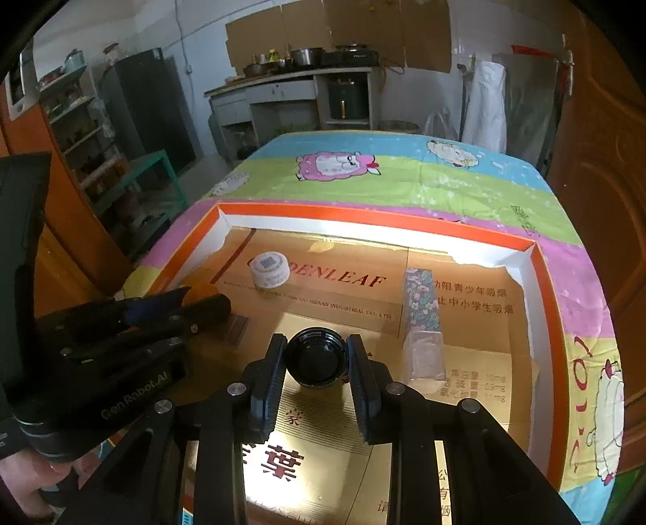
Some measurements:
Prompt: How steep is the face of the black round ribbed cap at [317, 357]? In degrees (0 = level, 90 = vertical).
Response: 26 degrees

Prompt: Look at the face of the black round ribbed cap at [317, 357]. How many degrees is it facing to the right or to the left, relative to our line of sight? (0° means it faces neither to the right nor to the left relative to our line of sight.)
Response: 7 degrees to the left

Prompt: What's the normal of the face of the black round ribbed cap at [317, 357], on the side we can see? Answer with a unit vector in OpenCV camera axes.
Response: x=-0.10, y=-0.31, z=-0.94

